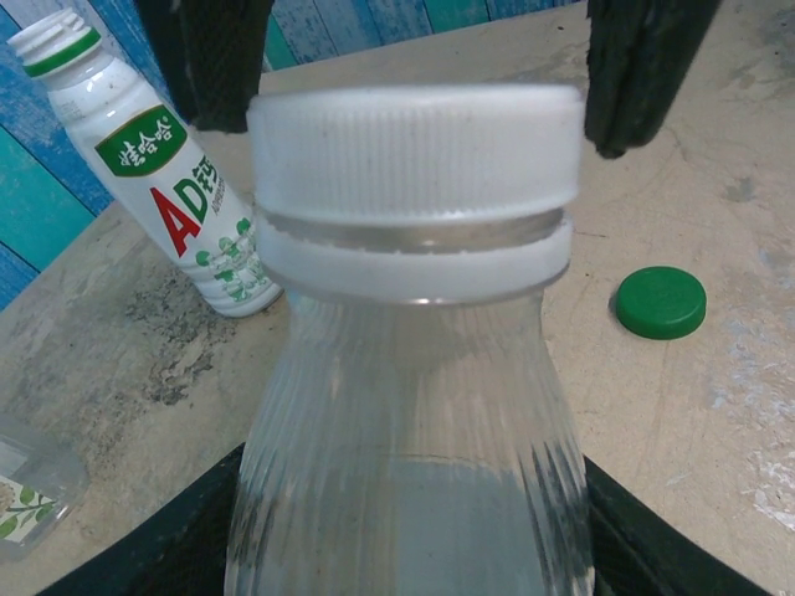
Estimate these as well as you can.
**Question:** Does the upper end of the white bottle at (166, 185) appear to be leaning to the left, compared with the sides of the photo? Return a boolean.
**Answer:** True

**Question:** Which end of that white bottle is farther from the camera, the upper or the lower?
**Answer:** Lower

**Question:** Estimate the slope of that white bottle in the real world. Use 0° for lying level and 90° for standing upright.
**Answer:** 86 degrees

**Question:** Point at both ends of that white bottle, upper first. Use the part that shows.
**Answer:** (36, 22) and (264, 308)

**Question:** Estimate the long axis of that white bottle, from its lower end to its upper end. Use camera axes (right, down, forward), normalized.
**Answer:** x=-0.36, y=-0.68, z=-0.63

